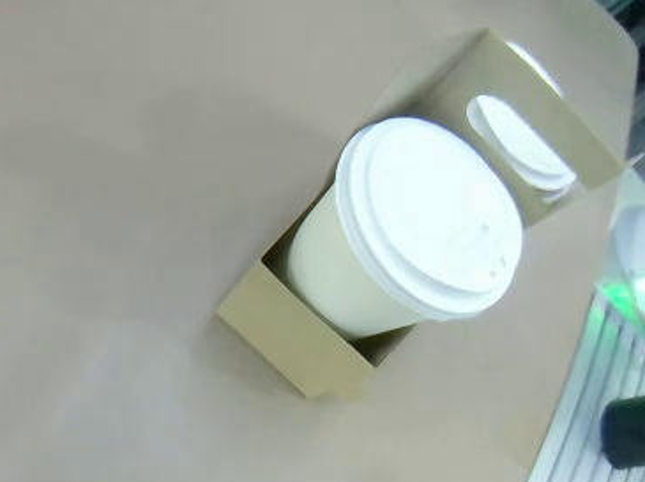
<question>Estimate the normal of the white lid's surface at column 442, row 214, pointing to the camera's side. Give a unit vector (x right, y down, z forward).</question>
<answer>[0.39, -0.35, -0.85]</answer>
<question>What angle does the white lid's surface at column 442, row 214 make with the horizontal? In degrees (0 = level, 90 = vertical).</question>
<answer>2°</answer>
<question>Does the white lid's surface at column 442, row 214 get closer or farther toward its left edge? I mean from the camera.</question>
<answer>closer</answer>
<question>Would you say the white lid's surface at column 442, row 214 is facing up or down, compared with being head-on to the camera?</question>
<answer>up</answer>
